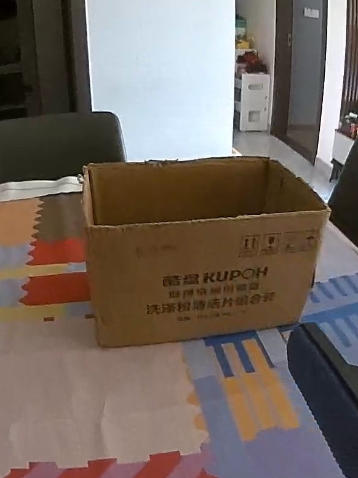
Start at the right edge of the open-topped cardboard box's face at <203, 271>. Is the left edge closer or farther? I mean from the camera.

Closer

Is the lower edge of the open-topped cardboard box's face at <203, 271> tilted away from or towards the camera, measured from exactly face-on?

Away

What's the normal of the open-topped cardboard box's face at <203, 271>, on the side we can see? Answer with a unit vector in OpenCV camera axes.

(0.18, 0.54, -0.82)

